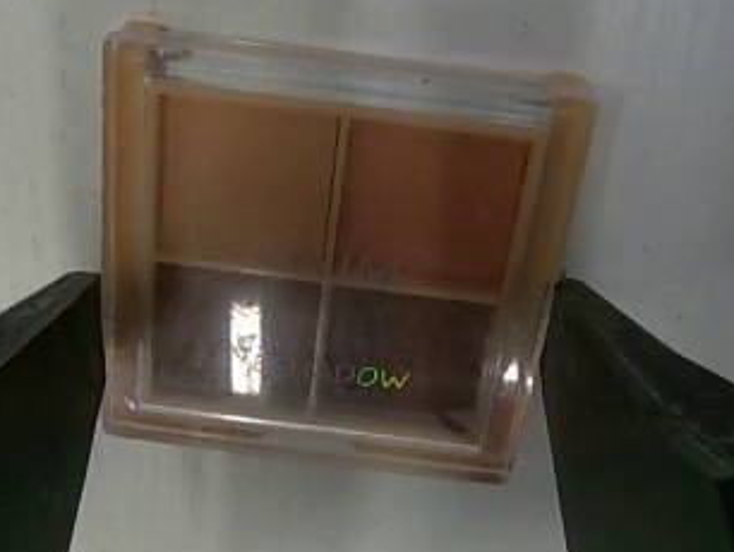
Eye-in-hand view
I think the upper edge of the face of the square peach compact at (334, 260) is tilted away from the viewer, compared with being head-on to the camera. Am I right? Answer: No.
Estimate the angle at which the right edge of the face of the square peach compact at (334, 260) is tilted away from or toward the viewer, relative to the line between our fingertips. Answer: 1° away from the viewer.
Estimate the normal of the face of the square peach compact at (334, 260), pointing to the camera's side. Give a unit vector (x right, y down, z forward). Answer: [0.01, 0.47, -0.88]
